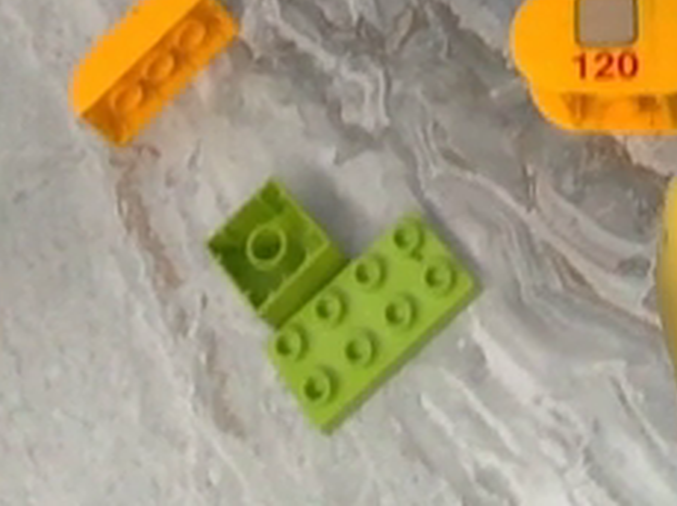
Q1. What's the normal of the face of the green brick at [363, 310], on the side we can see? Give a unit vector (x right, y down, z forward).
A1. [-0.32, -0.28, -0.91]

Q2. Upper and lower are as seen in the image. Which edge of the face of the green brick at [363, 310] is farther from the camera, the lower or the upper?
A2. Upper.

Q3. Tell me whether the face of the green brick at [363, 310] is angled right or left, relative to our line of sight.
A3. Left.

